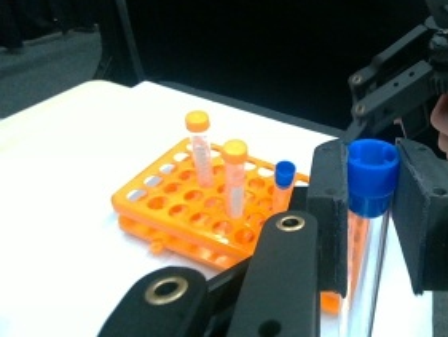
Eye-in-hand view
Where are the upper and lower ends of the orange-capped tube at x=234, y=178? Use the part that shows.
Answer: x=235, y=139 and x=234, y=218
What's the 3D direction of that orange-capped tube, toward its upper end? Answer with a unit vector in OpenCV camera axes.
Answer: [-0.02, -0.72, -0.70]
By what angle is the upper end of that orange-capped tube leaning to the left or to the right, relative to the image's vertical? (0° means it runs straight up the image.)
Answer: 1° right
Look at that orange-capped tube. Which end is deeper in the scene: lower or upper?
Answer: Lower
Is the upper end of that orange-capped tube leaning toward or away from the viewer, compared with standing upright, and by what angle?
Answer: 3° toward
